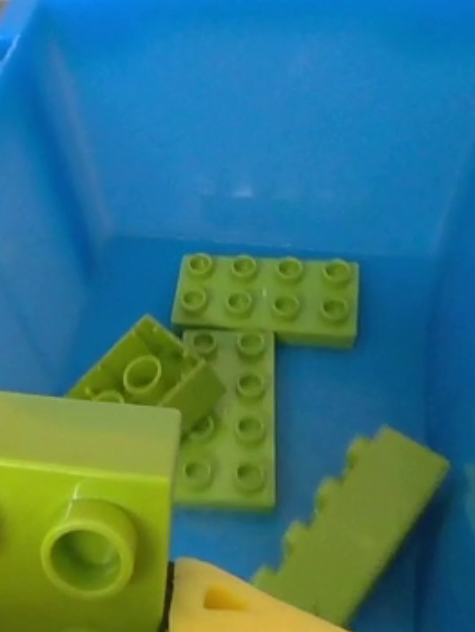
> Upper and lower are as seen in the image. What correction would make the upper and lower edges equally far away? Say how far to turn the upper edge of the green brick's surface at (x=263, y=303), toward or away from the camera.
turn it 33° toward the camera
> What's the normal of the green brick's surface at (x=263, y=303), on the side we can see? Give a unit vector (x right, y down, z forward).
[-0.02, -0.53, -0.85]
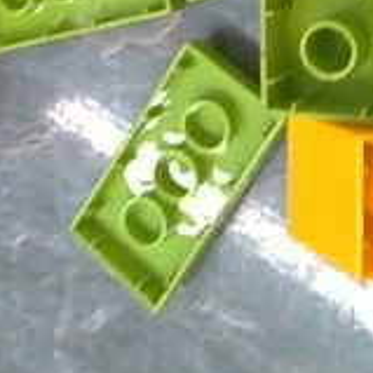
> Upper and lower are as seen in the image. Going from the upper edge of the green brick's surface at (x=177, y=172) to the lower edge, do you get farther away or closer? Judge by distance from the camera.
farther away
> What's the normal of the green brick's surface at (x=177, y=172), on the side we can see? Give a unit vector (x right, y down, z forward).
[-0.40, 0.26, -0.88]
